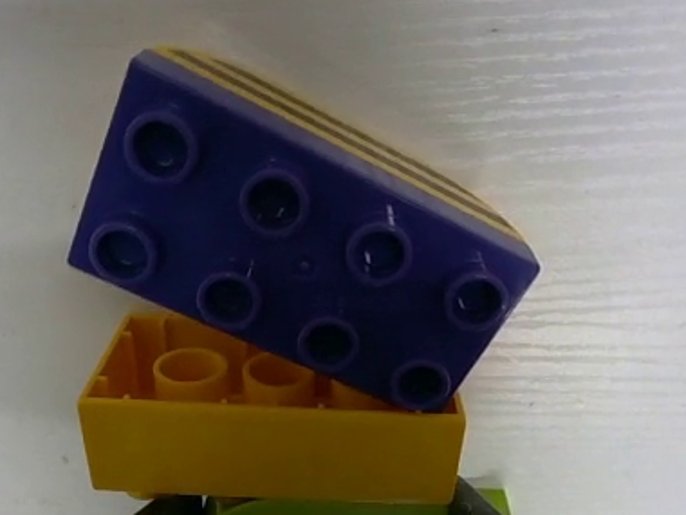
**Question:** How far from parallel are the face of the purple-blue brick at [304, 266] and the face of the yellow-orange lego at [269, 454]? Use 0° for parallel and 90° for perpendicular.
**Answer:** 2 degrees.

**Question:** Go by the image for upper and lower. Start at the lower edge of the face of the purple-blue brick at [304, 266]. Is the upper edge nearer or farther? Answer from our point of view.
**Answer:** Nearer.

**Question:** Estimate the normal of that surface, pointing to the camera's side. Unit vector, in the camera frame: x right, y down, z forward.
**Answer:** [0.03, 0.37, -0.93]

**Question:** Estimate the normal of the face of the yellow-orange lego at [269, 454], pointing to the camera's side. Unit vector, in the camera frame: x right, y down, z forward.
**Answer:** [0.01, 0.35, -0.94]

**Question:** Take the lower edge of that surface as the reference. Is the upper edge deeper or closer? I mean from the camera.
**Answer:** Closer.

